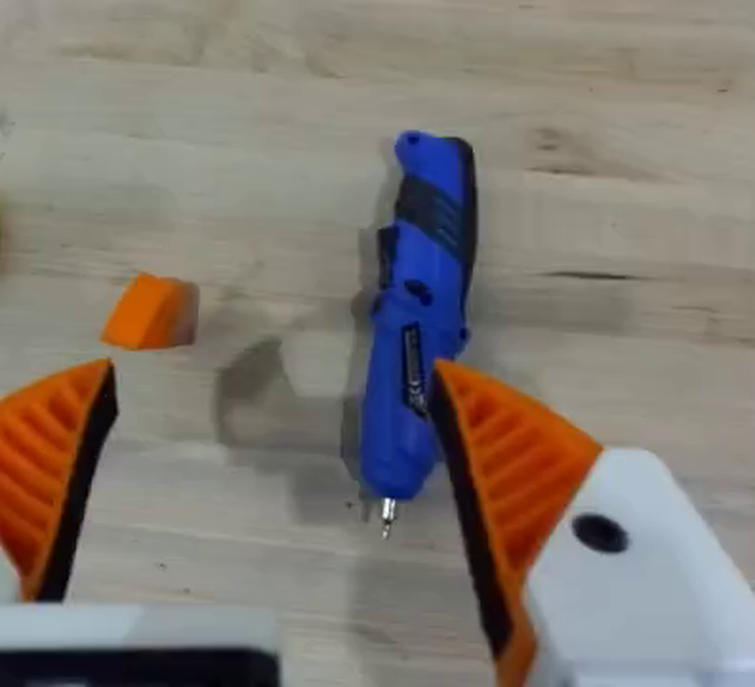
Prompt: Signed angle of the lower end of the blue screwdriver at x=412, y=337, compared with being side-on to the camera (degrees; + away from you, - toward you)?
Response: -4

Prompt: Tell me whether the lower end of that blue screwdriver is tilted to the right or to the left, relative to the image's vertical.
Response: Left

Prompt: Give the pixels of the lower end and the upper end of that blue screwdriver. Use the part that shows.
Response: x=379, y=536 and x=445, y=134

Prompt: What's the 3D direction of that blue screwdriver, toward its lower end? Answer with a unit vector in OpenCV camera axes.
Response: (-0.16, 0.99, -0.05)

